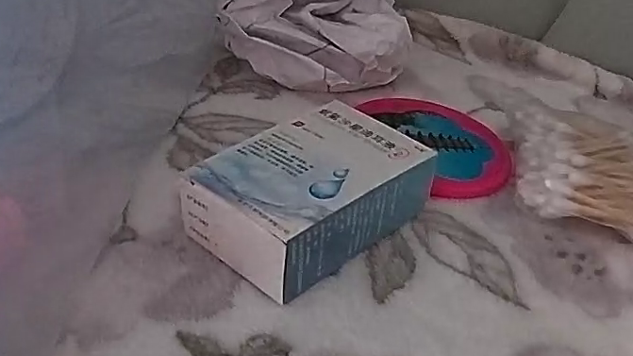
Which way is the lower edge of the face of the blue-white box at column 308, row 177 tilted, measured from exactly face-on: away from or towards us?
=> Towards
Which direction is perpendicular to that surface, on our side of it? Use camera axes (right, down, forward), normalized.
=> x=0.09, y=-0.81, z=-0.58
